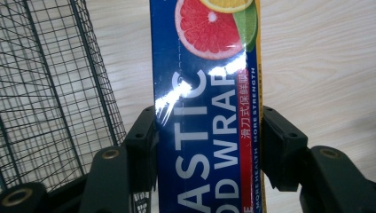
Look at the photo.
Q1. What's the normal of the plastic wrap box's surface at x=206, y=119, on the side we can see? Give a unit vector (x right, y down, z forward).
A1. (-0.01, -0.02, -1.00)

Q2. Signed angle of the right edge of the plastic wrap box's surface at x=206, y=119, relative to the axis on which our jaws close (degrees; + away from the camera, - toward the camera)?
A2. -1

